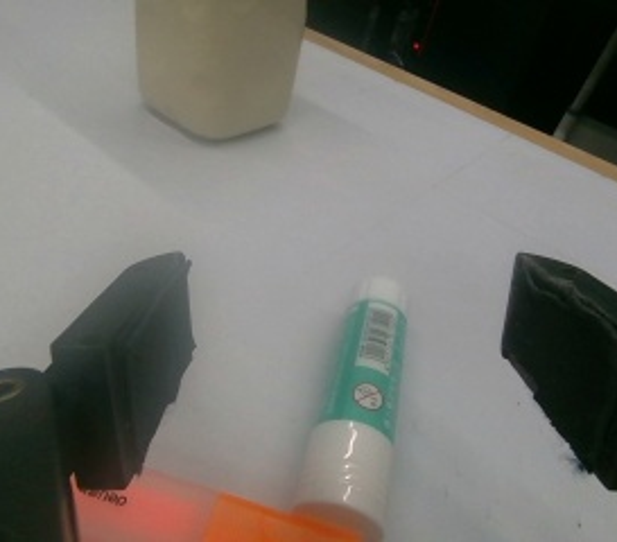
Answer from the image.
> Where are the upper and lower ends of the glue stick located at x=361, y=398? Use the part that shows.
x=383, y=278 and x=336, y=532
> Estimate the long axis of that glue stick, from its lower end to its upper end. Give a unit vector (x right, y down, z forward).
x=0.23, y=-0.60, z=0.76
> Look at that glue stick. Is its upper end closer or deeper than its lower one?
Deeper
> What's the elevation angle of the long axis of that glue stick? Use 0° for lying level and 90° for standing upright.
0°
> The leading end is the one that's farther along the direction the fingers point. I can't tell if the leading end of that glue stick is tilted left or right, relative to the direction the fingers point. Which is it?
Right
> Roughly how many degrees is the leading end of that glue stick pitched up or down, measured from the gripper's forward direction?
Up by 21°
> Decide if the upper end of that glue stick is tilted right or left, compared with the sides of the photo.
Right
